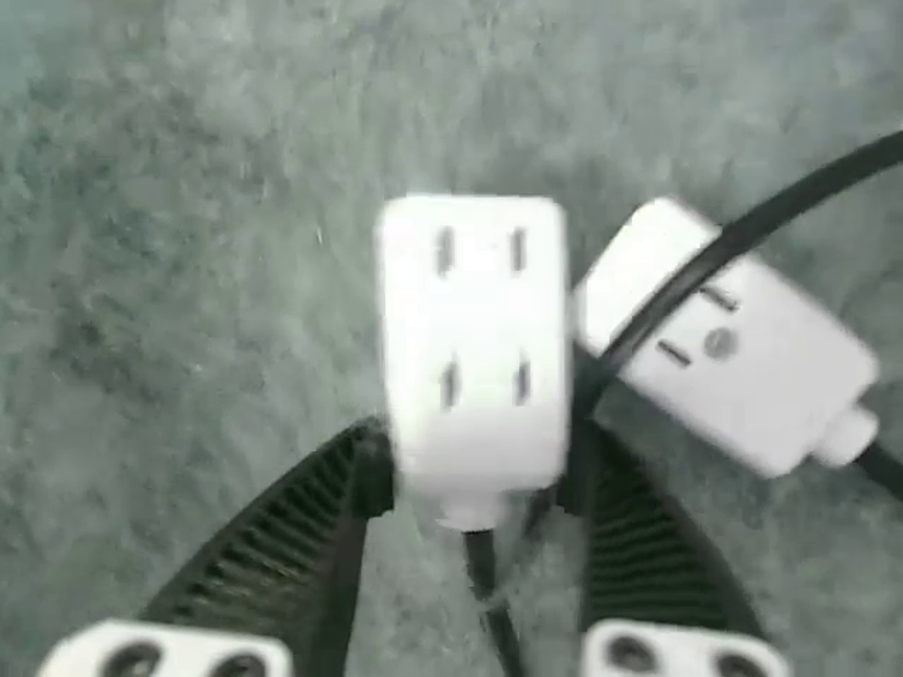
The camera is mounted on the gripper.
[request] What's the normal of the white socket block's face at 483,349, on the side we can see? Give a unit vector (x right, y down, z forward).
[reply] (-0.08, 0.05, -1.00)
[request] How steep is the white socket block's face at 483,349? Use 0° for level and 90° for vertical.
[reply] 4°
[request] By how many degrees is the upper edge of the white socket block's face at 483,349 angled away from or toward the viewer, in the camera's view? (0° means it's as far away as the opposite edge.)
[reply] toward the viewer by 4°
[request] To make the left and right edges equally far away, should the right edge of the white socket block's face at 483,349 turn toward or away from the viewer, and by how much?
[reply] turn it away from the viewer by 2°
